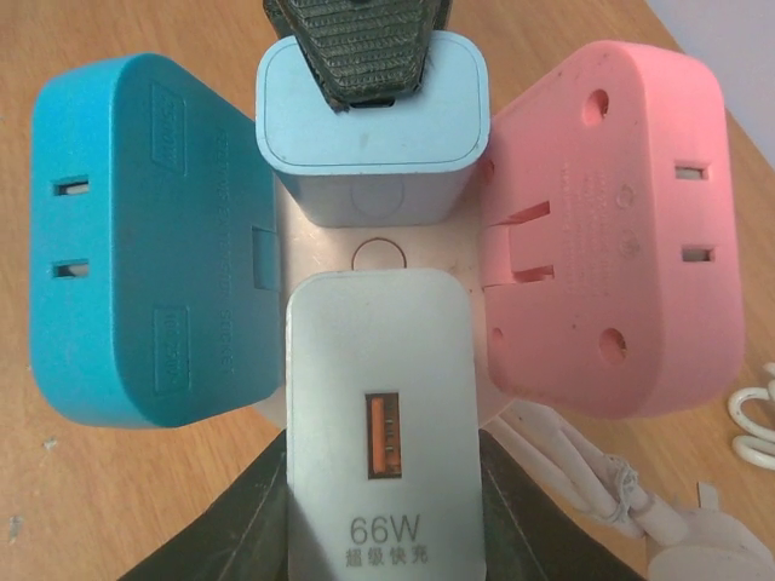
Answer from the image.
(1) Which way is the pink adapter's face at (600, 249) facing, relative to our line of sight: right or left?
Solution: left
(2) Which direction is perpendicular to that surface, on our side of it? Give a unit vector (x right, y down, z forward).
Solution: x=-0.96, y=0.01, z=-0.27
